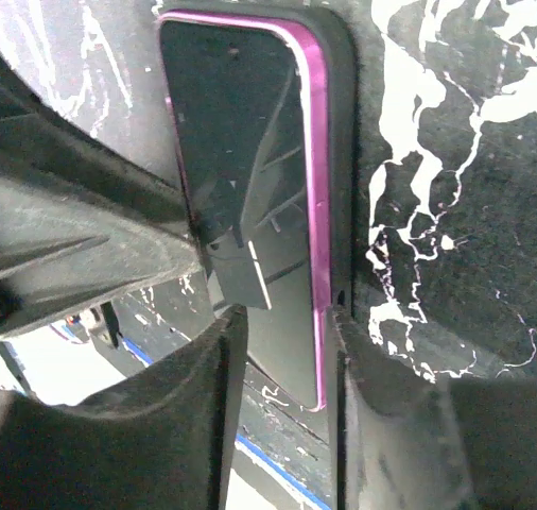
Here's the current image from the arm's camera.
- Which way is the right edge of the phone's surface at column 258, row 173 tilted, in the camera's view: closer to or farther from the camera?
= Closer
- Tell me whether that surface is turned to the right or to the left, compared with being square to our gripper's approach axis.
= Left
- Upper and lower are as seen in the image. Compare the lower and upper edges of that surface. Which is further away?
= Lower
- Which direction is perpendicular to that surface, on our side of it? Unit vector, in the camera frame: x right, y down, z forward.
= (-0.68, 0.45, -0.57)
